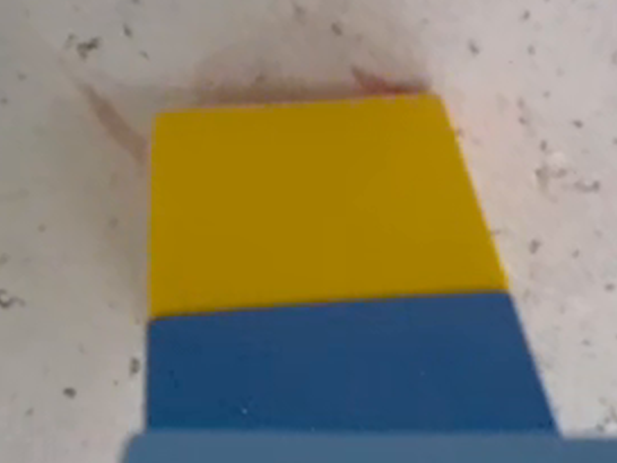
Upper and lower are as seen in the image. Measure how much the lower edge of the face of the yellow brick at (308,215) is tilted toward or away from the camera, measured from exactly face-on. Toward the camera by 61°
